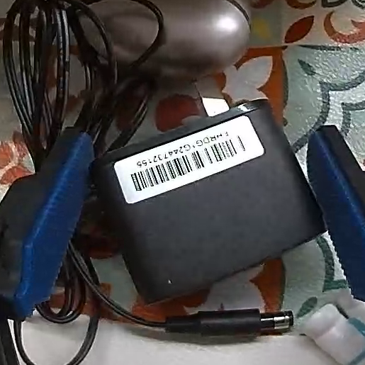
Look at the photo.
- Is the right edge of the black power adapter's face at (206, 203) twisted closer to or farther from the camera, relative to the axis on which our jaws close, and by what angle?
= farther from the camera by 2°
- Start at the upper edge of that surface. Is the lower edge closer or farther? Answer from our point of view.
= closer
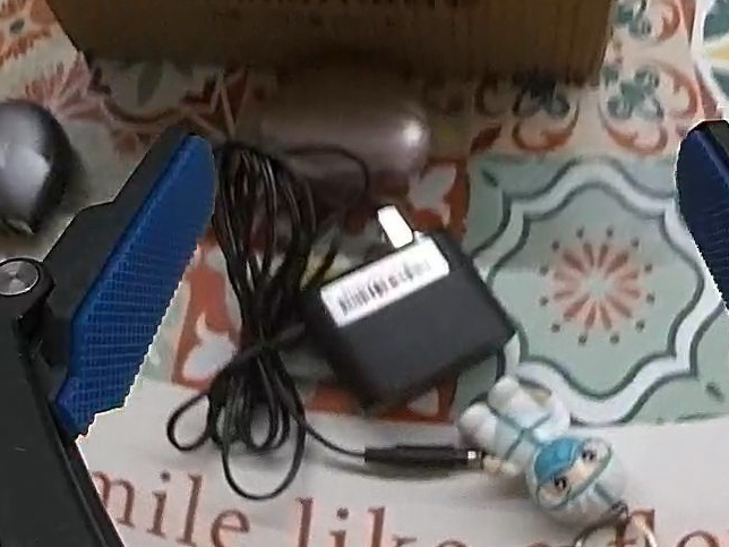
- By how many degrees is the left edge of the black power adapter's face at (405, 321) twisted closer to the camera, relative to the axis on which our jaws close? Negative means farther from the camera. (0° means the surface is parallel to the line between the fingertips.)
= 6
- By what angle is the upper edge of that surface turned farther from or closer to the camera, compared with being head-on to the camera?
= farther from the camera by 14°
